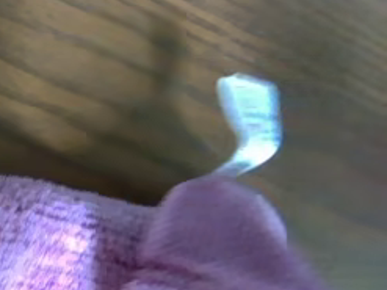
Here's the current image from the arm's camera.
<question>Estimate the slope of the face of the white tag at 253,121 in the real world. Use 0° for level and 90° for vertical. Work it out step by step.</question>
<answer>Normal (right, down, forward): (0.81, 0.10, -0.57)
Up: (0.81, 0.10, -0.57)
Result: 0°.</answer>
